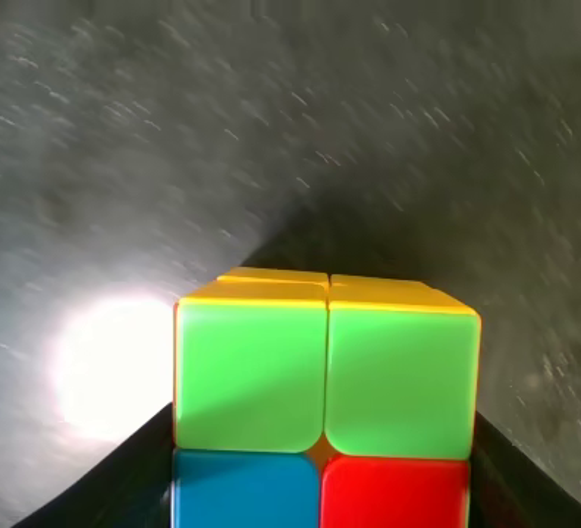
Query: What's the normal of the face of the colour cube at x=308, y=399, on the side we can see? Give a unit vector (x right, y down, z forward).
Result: [-0.04, 0.01, -1.00]
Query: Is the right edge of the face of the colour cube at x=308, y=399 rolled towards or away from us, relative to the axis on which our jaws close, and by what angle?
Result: Away by 2 degrees.
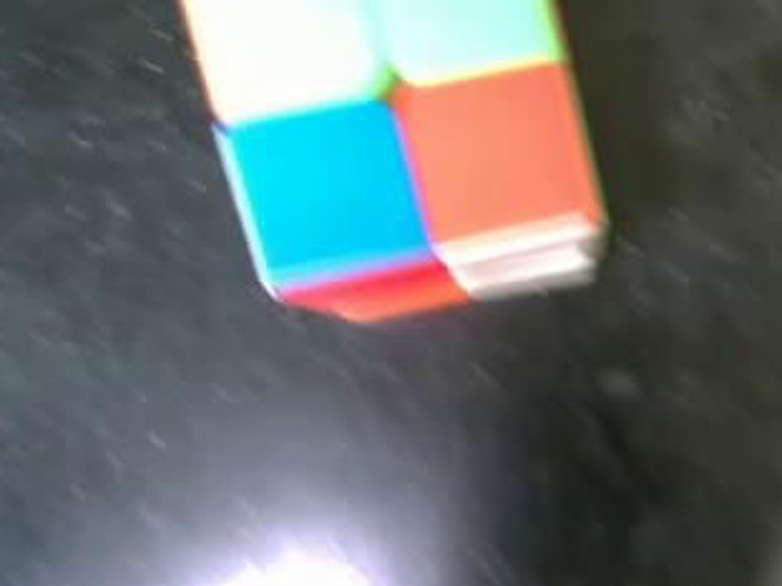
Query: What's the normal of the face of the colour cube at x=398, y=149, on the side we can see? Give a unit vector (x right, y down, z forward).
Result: [-0.23, -0.14, -0.96]
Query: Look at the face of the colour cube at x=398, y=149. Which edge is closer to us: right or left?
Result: Right.
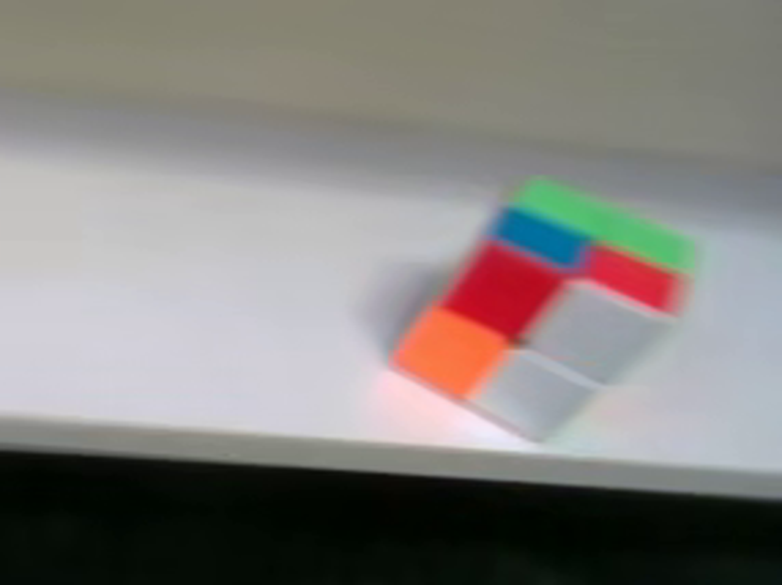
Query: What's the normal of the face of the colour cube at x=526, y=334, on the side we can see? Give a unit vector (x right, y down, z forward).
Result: [-0.23, 0.41, -0.88]
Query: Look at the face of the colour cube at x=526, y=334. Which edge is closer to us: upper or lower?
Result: Upper.
